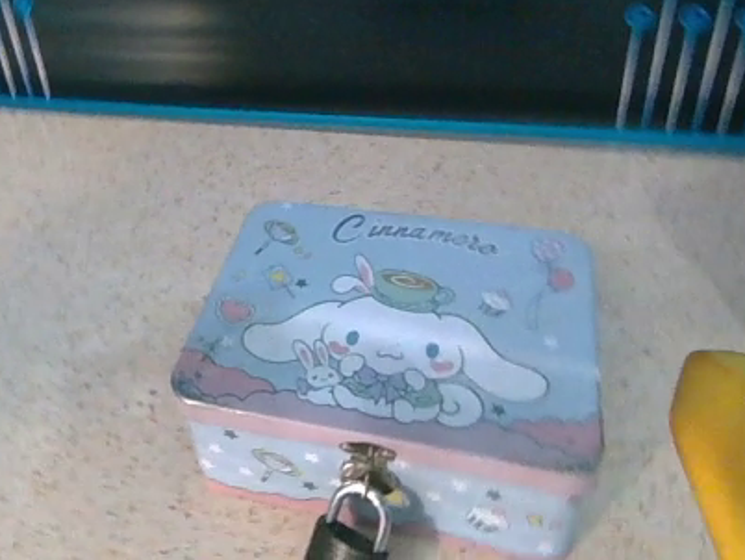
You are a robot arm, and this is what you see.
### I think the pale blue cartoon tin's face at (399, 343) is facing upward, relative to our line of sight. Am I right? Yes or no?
yes

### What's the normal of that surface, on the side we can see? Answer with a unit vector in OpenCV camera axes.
(-0.02, -0.67, -0.74)

